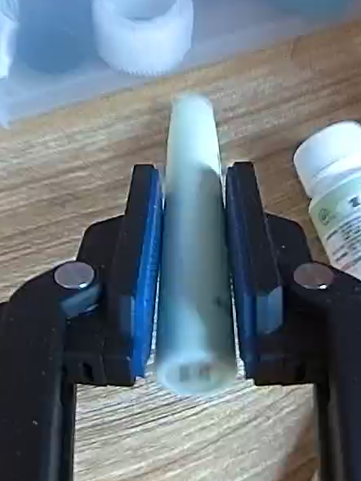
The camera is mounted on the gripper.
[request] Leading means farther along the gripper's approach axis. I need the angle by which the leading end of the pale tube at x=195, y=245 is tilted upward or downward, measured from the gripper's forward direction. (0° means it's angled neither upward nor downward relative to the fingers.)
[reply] 8 degrees upward
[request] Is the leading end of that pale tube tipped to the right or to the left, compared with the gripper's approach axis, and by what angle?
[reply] 0 degrees
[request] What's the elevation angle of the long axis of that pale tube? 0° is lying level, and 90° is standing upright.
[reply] 25 degrees
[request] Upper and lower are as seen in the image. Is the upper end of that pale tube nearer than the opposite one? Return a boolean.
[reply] false
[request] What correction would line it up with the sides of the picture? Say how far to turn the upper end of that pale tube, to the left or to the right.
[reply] turn it 1 degree to the right
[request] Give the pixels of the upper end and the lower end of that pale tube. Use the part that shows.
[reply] x=193, y=94 and x=197, y=395
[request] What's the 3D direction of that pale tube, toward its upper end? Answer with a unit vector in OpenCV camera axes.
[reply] (0.02, -0.71, 0.71)
